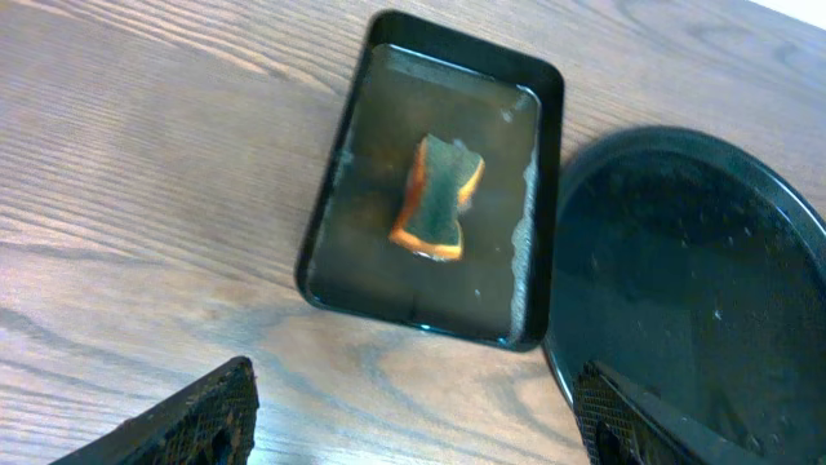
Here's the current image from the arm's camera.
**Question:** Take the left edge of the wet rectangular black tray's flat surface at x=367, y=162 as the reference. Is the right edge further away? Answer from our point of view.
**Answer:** yes

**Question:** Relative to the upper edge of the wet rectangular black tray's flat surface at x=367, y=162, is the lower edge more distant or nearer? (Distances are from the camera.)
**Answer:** nearer

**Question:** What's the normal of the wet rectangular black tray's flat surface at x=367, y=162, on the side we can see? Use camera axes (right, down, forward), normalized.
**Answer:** (0.22, -0.32, -0.92)

